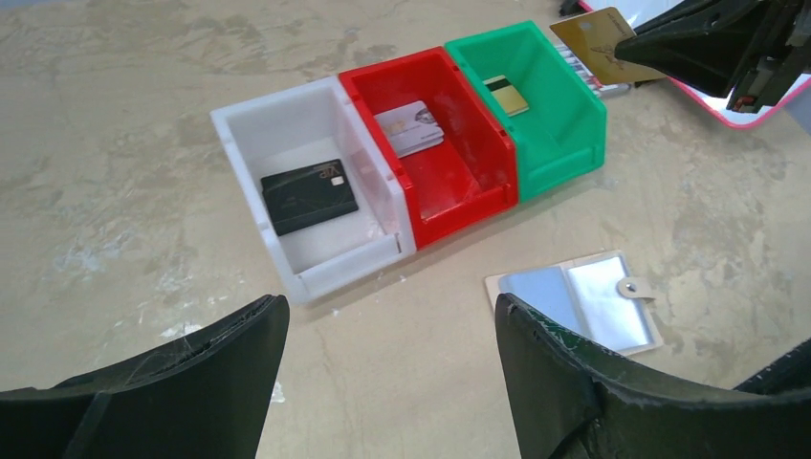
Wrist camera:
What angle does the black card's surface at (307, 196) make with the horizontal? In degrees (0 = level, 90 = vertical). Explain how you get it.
Normal (right, down, forward): [0.14, -0.40, -0.91]
Up: [0.13, -0.42, -0.90]
Result: 1°.

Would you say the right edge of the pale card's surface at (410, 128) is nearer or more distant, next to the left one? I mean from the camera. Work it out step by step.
Normal (right, down, forward): [0.15, -0.39, -0.91]
Result: More distant.

